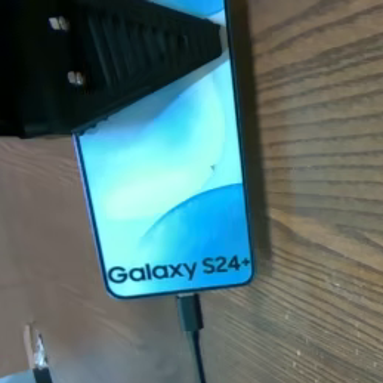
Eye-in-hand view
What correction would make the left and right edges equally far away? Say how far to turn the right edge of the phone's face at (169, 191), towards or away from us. turn it away from us by 10°
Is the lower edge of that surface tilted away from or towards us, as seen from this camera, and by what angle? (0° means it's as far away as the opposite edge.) away by 7°
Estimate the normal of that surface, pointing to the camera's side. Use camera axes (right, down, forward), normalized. x=-0.13, y=0.11, z=-0.99
